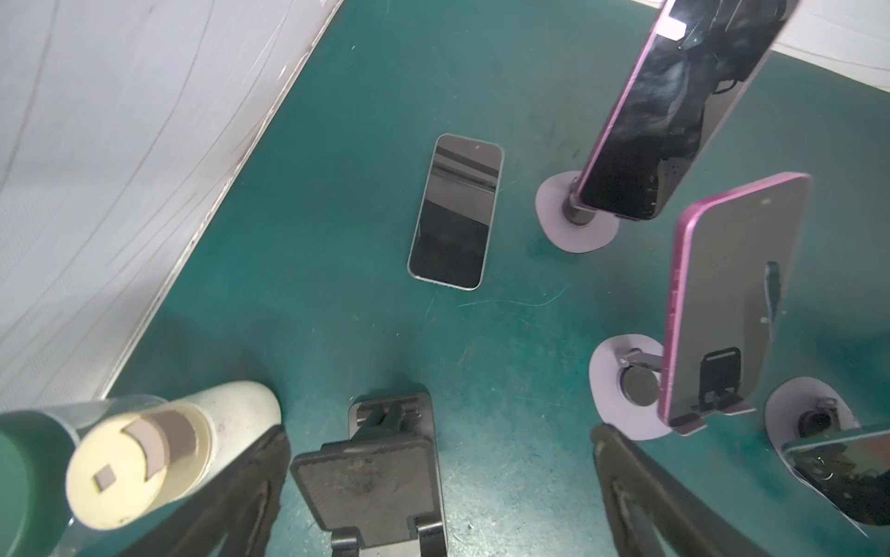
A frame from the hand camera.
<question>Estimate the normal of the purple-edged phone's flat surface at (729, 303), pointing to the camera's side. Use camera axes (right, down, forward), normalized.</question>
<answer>(0.22, 0.42, -0.88)</answer>
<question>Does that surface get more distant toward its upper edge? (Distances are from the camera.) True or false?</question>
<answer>false</answer>
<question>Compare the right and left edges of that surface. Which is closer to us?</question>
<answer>the left edge</answer>
